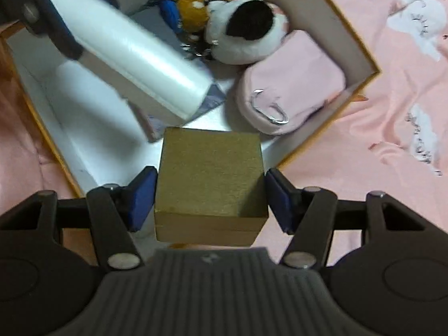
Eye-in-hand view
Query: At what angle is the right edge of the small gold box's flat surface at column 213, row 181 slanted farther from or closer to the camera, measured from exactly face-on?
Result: 6° farther from the camera
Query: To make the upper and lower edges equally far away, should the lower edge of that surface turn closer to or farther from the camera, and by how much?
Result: Turn it 27° farther from the camera
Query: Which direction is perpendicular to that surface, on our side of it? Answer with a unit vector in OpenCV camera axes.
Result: [0.12, -0.49, -0.86]
